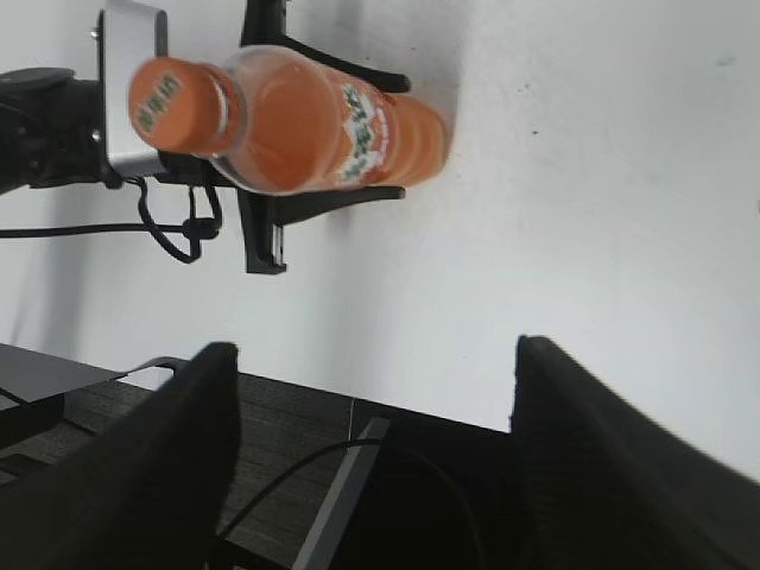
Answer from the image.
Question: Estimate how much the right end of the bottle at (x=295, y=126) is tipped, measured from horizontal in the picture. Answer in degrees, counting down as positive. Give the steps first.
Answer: Ends: right (x=445, y=155); left (x=129, y=93)
Result: 11

